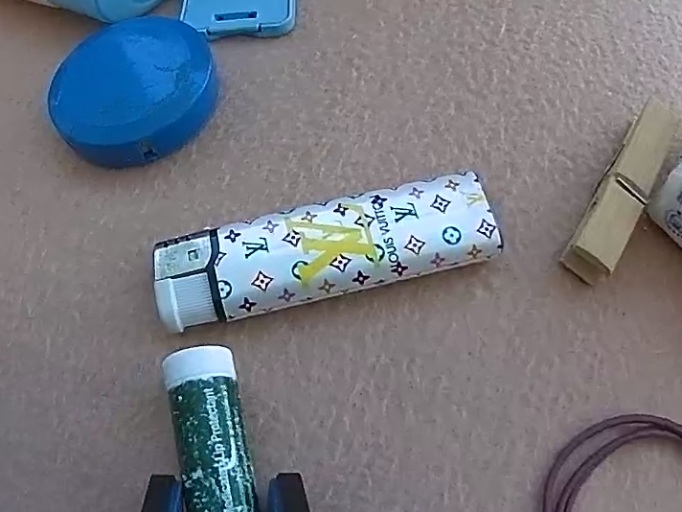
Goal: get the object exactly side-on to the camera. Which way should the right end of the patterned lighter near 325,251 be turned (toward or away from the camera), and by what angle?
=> Turn it toward the camera by 4 degrees
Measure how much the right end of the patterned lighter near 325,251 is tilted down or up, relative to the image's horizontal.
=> Up by 14 degrees
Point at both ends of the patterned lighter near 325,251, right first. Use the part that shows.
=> 497,210 and 153,296
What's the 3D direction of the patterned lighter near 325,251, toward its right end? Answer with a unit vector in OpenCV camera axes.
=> (0.97, -0.24, 0.08)
